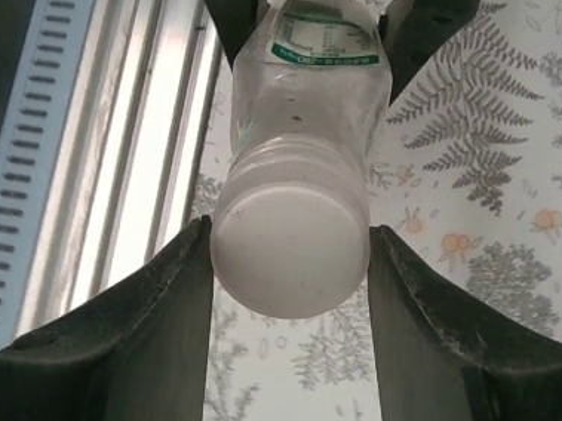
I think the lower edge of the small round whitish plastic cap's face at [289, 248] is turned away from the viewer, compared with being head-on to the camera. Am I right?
yes

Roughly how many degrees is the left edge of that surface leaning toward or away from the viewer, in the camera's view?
3 degrees away

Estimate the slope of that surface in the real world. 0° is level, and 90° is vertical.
33 degrees

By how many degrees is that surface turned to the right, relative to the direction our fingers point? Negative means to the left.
-1

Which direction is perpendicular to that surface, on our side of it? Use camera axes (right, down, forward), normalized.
[-0.06, 0.44, -0.90]

